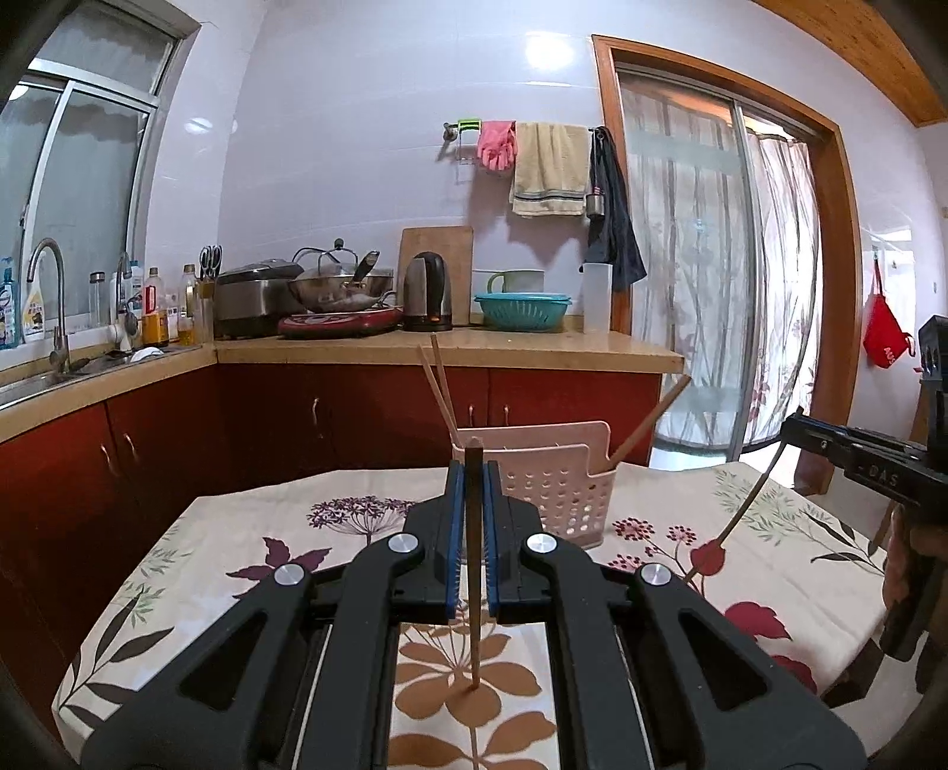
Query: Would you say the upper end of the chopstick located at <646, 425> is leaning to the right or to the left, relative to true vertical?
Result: To the right
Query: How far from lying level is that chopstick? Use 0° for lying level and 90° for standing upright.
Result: 56°
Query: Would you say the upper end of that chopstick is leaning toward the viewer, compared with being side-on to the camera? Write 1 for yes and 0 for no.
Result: 1
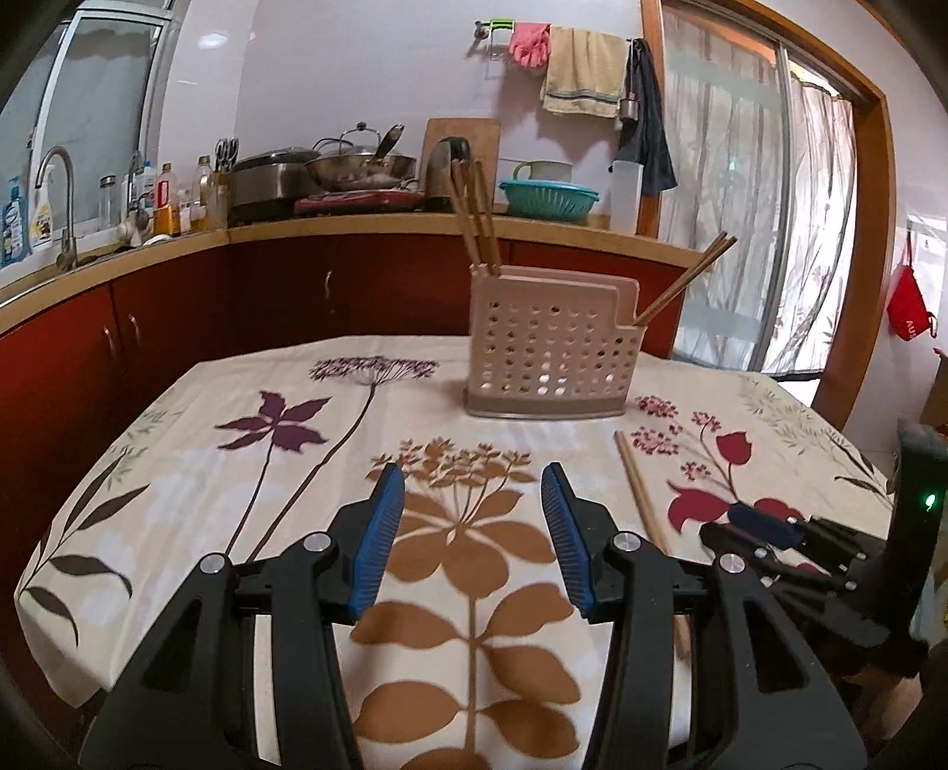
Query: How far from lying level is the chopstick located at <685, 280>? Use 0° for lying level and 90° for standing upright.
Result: 55°
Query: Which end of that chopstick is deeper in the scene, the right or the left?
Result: The left end
